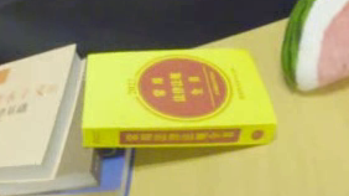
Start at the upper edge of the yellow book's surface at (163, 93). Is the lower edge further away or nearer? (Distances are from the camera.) nearer
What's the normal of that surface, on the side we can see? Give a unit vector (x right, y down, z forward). [0.07, -0.74, -0.67]
